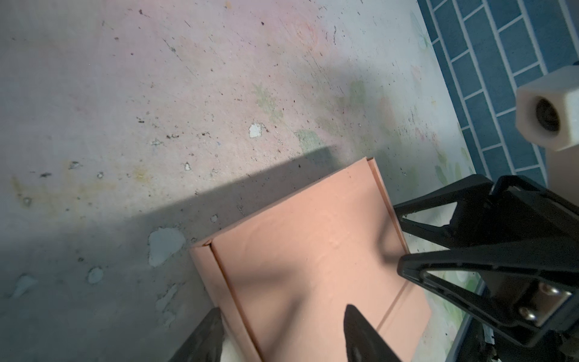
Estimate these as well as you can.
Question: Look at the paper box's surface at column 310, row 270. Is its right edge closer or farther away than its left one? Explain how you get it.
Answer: Normal (right, down, forward): x=0.55, y=-0.25, z=-0.79
Result: Farther away.

